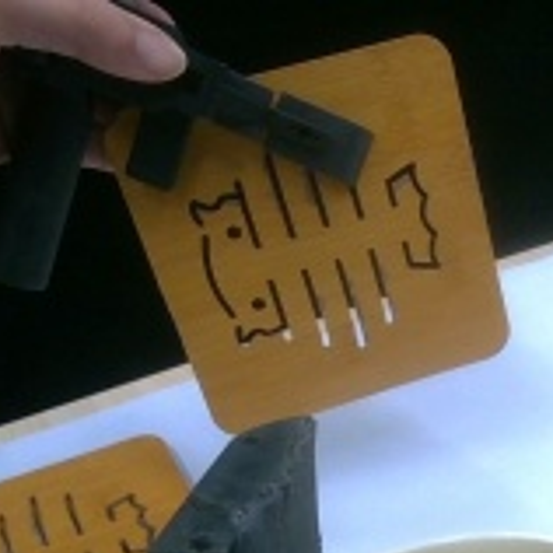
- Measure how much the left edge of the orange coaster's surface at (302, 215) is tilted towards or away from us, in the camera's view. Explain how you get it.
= Normal (right, down, forward): (0.01, 0.16, -0.99)
Result: 2° towards
